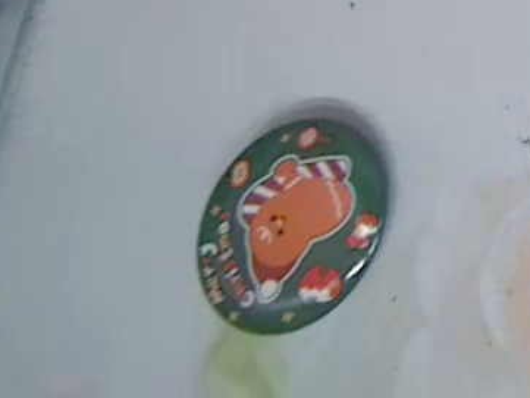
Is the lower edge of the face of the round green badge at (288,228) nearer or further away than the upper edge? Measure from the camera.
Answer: further away
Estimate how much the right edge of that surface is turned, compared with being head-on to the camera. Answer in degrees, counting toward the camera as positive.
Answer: 36
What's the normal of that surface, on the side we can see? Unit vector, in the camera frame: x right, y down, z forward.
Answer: x=-0.59, y=0.18, z=-0.78
